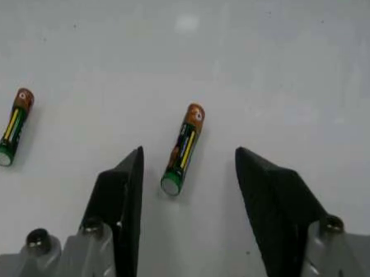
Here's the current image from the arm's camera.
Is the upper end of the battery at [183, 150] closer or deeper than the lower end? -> Deeper
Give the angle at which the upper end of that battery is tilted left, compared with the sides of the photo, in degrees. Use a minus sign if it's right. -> -20
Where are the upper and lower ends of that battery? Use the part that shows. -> [199, 105] and [167, 194]
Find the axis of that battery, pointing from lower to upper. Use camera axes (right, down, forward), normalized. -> [0.33, -0.69, 0.64]
